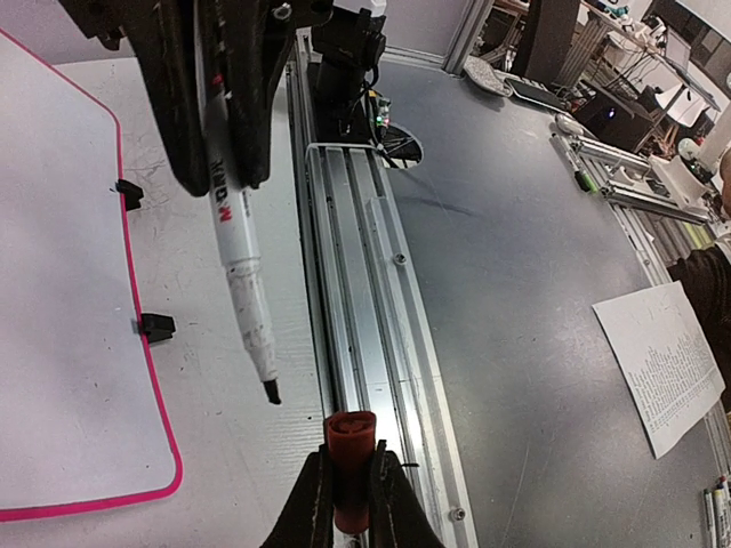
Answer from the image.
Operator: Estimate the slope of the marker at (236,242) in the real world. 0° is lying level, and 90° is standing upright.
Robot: 34 deg
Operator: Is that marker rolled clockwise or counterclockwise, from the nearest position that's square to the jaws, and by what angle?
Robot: 12 deg counterclockwise
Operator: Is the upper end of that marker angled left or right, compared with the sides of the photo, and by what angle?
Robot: 11 deg left
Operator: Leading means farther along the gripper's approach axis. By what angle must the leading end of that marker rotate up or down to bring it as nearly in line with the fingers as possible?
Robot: turn it 69 deg down
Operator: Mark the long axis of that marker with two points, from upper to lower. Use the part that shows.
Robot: (210,78) and (275,404)
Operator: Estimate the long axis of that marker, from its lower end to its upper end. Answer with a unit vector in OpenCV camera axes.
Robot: (-0.19, -0.98, -0.11)
